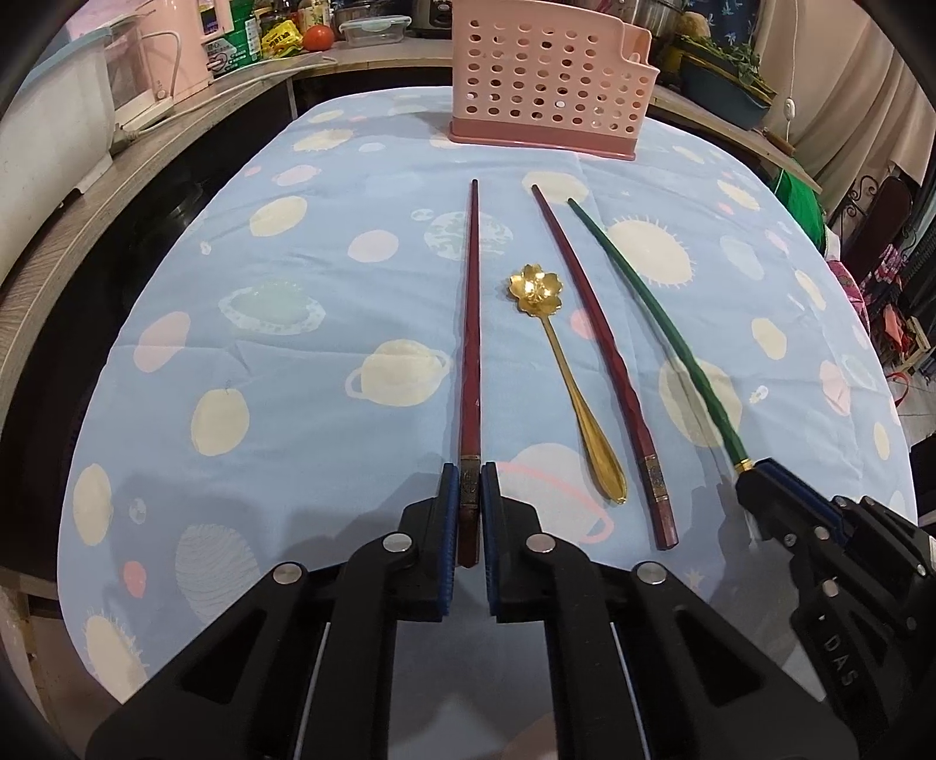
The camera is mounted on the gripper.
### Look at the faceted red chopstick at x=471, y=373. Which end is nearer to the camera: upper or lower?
lower

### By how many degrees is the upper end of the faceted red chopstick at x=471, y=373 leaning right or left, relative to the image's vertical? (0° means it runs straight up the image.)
right by 1°

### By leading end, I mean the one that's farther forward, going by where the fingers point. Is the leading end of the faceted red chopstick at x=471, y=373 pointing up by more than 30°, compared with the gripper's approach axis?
yes

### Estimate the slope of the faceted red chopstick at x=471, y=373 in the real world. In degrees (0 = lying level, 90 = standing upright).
2°

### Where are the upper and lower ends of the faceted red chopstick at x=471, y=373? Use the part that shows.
x=474, y=179 and x=468, y=567

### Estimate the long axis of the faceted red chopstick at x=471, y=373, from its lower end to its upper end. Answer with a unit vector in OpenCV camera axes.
x=0.02, y=-0.86, z=0.51

